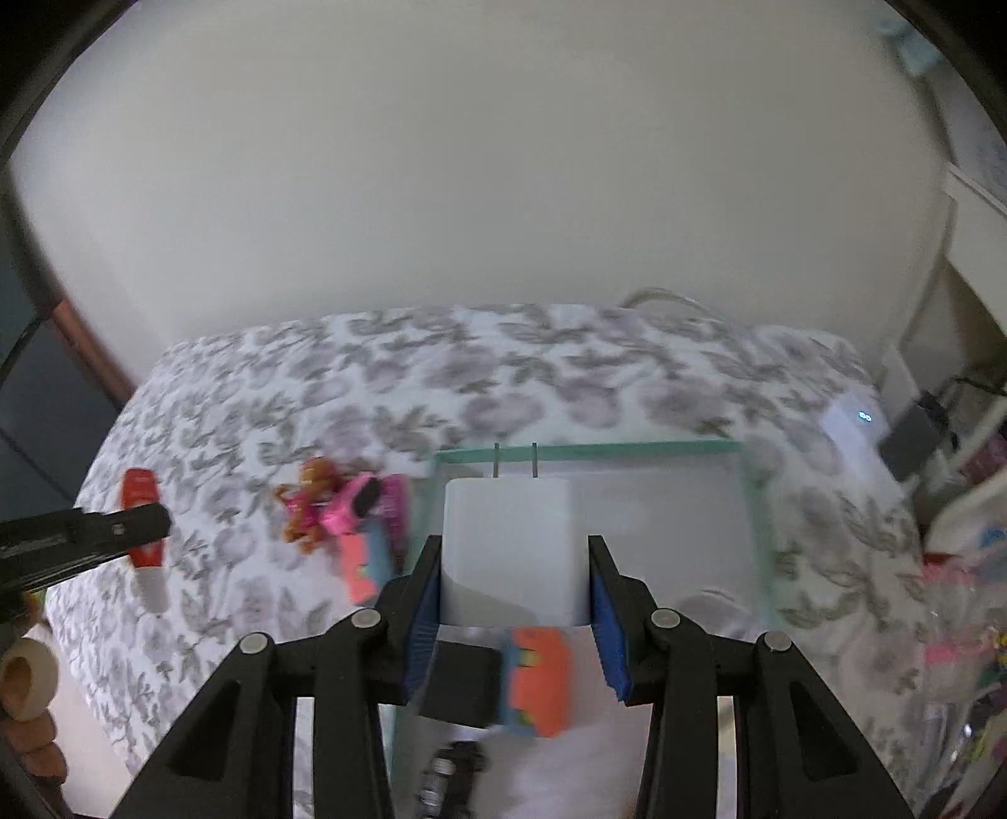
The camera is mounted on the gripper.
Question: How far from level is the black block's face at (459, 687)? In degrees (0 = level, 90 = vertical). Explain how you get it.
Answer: Normal (right, down, forward): x=-0.17, y=-0.66, z=-0.73
Up: x=-0.17, y=-0.63, z=-0.76
Result: 2 degrees

